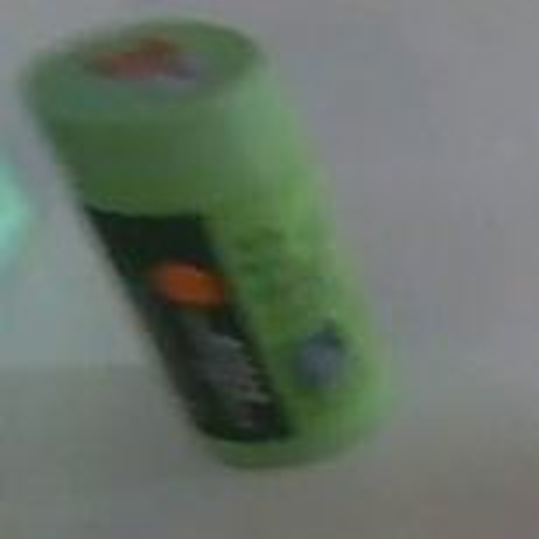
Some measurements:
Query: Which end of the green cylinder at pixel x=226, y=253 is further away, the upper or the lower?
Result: lower
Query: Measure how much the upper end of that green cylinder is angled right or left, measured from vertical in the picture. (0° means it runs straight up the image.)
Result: 24 deg left
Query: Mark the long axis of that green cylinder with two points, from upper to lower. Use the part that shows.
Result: x=124, y=26 and x=319, y=459
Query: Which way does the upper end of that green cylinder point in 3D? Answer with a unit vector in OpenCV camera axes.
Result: [-0.28, -0.82, -0.50]
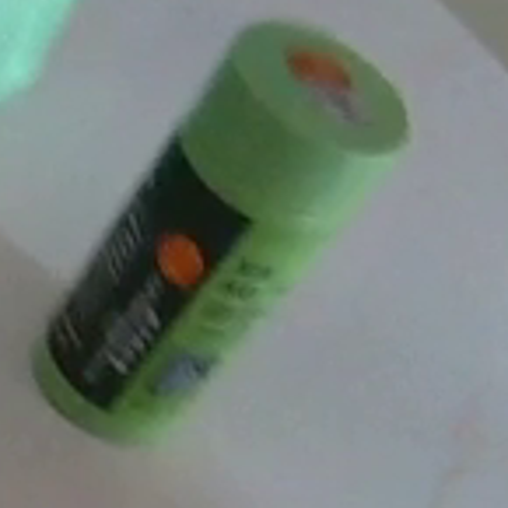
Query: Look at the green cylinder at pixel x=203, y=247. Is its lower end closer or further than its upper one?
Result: further
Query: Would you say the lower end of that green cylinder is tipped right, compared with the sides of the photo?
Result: no
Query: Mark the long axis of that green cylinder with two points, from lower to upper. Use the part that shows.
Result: x=68, y=417 and x=356, y=53
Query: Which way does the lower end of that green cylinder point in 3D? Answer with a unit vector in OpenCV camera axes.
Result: [-0.56, 0.69, 0.46]
